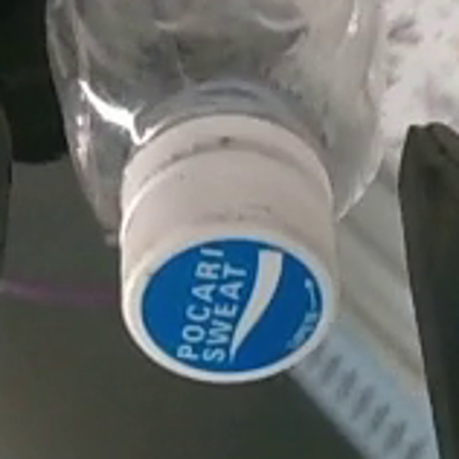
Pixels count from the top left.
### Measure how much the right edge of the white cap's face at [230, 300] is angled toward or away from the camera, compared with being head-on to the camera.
2 deg away

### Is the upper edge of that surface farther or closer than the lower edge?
closer

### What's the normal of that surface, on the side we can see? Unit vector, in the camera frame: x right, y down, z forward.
x=0.03, y=0.61, z=-0.79

